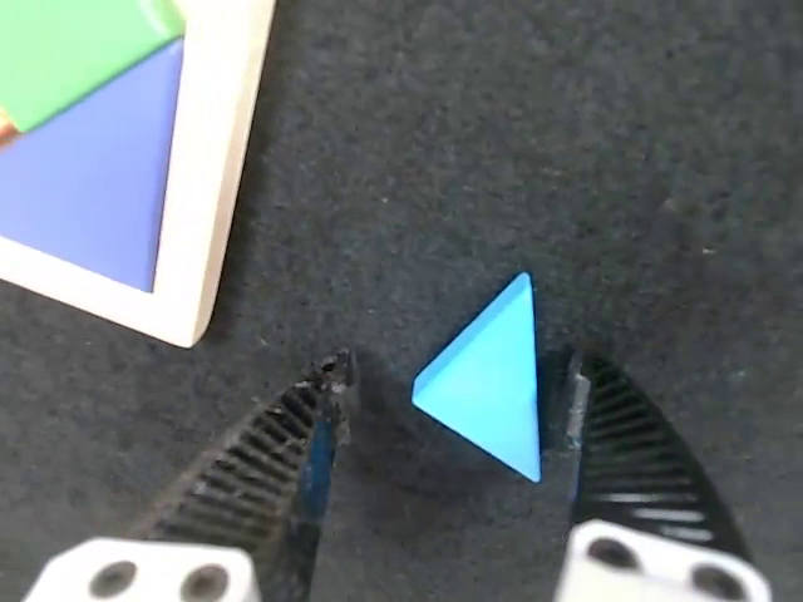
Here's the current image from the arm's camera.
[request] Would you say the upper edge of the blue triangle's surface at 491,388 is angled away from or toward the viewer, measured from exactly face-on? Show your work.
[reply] Normal (right, down, forward): [-0.19, 0.45, -0.87]
Result: Toward.
